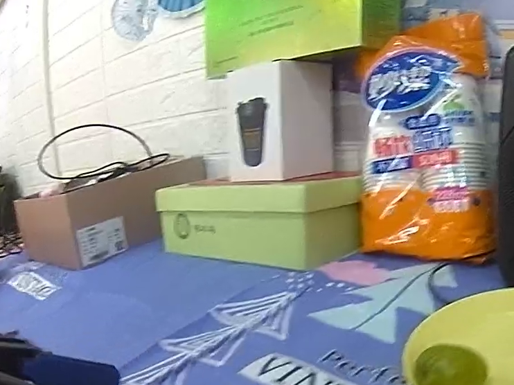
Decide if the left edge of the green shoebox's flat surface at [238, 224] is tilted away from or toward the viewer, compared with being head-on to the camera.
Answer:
away
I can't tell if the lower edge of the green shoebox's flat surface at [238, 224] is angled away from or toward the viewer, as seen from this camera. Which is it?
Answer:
away
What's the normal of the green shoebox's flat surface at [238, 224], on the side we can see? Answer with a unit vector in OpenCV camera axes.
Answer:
(-0.73, 0.16, -0.66)
